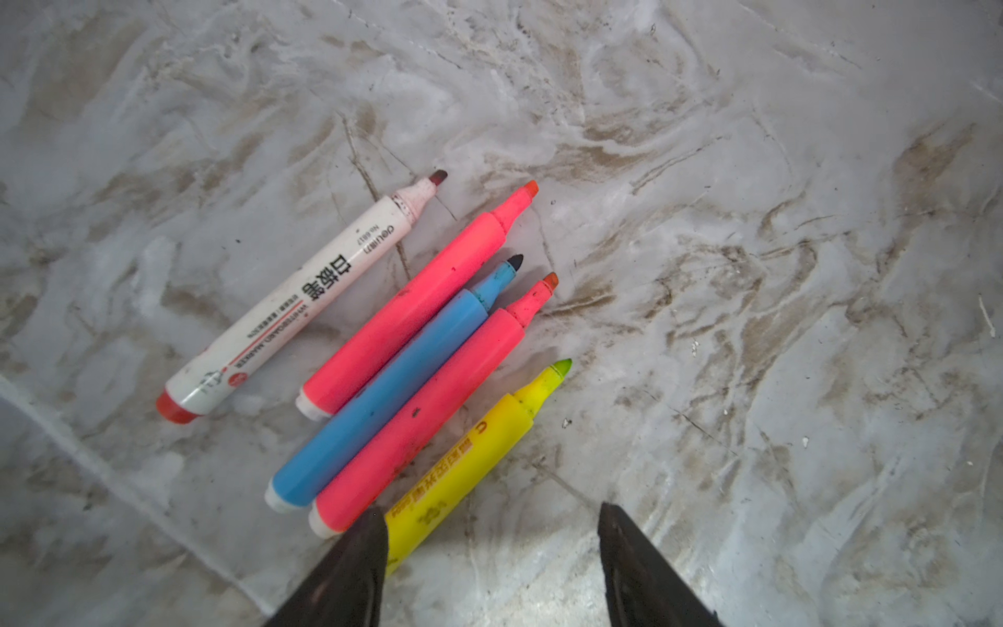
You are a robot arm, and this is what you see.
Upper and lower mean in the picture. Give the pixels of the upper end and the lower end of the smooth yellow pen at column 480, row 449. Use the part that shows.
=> column 568, row 357 and column 375, row 558
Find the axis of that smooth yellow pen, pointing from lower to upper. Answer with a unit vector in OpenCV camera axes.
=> [0.73, -0.65, 0.21]
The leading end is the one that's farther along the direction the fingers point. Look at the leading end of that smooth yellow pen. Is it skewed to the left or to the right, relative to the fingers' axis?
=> right
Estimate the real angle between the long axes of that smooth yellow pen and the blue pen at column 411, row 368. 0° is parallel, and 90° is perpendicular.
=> 3°
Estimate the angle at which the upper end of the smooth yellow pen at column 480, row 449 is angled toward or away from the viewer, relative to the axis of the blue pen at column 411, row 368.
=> away by 1°
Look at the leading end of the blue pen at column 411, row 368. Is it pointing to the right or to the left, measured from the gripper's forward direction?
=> right
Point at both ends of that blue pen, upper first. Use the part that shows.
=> column 521, row 255 and column 273, row 510
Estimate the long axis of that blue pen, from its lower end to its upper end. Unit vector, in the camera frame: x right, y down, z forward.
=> [0.70, -0.69, 0.21]
